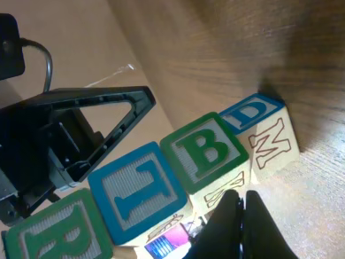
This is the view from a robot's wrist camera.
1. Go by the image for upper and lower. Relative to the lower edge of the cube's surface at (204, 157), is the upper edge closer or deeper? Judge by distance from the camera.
Deeper.
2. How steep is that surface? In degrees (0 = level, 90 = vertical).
86 degrees.
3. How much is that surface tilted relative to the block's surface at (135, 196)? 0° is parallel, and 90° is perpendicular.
4 degrees.
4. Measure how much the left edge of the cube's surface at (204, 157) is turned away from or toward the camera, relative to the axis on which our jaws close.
Toward by 3 degrees.
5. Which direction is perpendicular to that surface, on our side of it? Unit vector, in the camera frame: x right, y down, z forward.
[-0.13, -0.51, -0.85]
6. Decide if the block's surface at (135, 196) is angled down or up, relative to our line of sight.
Up.
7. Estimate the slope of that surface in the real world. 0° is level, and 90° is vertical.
87 degrees.
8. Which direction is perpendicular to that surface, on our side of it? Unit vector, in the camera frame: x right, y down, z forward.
[-0.12, -0.45, -0.88]
